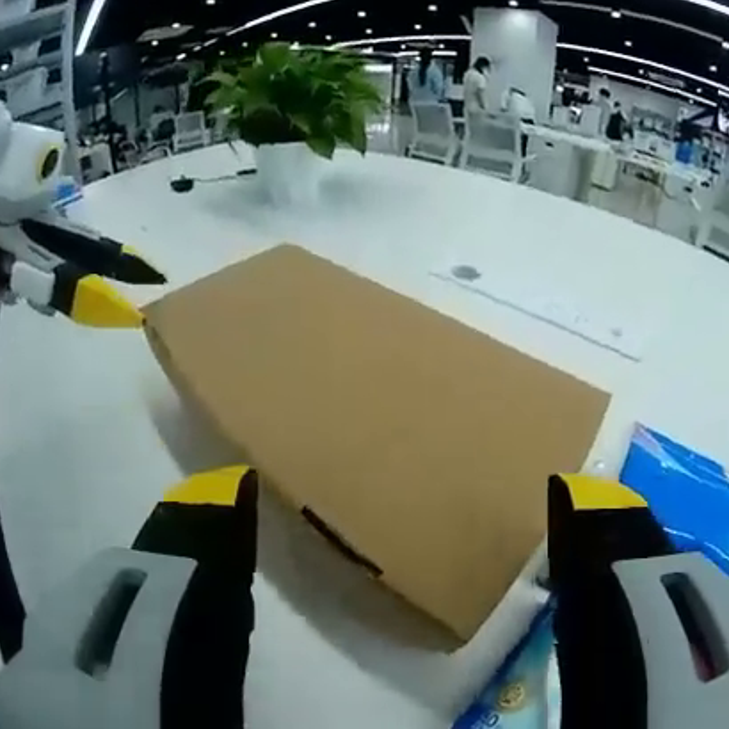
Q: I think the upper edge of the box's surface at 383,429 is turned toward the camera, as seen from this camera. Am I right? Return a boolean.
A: False
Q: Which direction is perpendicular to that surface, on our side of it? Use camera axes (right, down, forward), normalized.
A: [-0.02, -0.75, -0.66]
